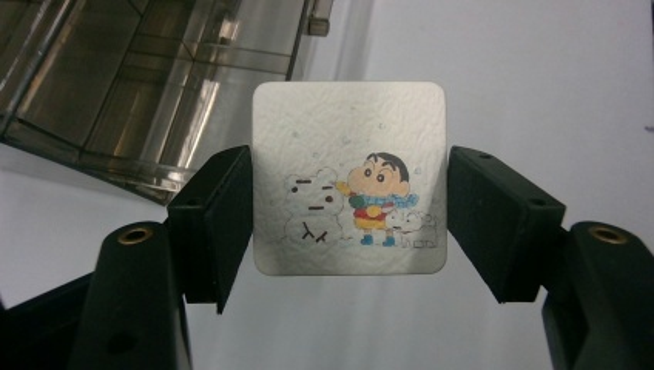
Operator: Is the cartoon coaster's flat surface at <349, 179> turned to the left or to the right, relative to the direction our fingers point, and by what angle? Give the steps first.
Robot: Normal (right, down, forward): x=-0.02, y=-0.01, z=-1.00
Fingers: x=0.00, y=-0.30, z=0.95
Result: to the left by 1°
